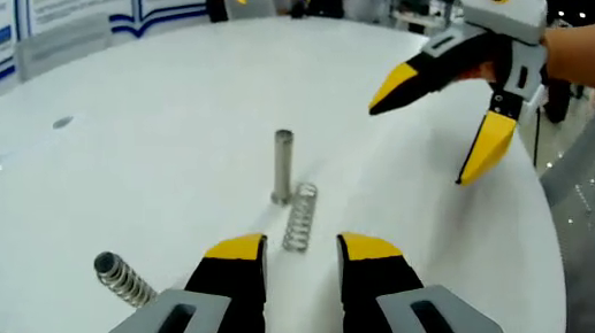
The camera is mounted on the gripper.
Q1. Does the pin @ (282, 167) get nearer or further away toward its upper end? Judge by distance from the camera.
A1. Nearer.

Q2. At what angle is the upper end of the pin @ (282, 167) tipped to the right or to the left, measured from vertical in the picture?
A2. 1 degree right.

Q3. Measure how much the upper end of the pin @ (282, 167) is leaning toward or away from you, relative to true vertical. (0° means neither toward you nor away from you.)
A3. 1 degree toward.

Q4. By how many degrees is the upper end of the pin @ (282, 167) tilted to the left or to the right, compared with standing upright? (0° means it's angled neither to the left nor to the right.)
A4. 0 degrees.

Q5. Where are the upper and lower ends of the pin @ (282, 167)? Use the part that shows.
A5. (283, 129) and (281, 204)

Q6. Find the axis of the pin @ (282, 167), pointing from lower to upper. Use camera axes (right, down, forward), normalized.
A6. (0.05, -0.75, -0.65)

